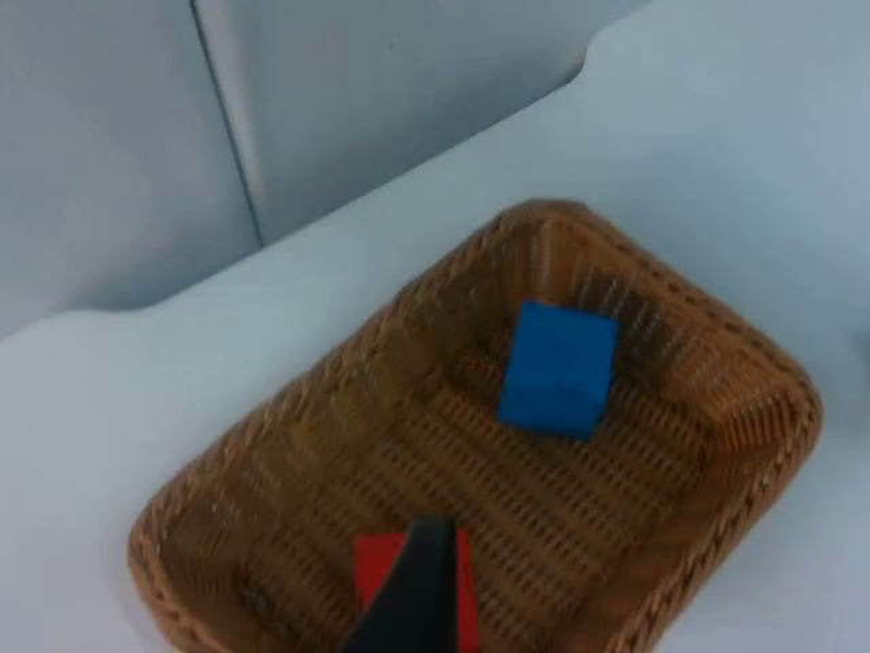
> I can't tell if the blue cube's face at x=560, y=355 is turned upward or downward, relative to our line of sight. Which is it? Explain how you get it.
Normal (right, down, forward): [0.02, -0.50, -0.87]
Result: up
